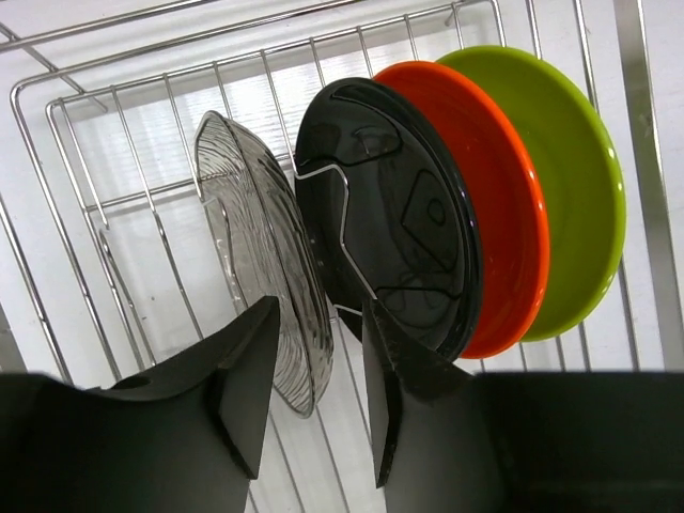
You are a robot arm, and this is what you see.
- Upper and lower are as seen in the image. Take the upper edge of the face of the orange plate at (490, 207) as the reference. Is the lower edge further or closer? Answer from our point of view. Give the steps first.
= Normal (right, down, forward): x=-0.86, y=0.28, z=-0.43
Result: Further
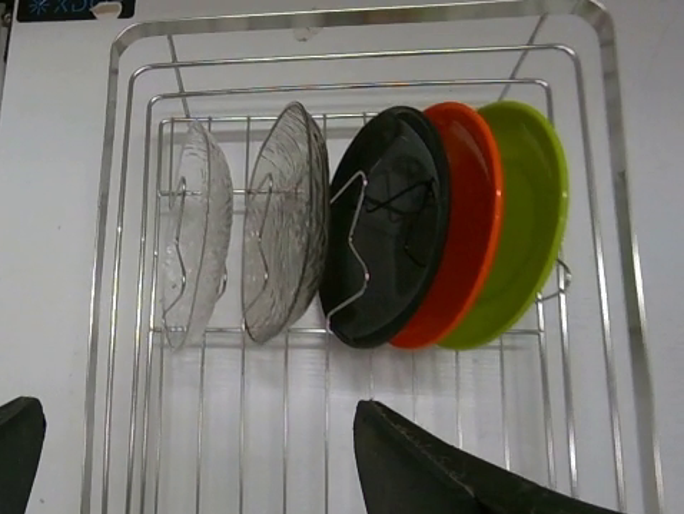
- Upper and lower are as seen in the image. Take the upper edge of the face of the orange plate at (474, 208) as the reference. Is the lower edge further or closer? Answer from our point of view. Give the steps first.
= Normal (right, down, forward): x=-0.88, y=-0.15, z=-0.45
Result: Closer
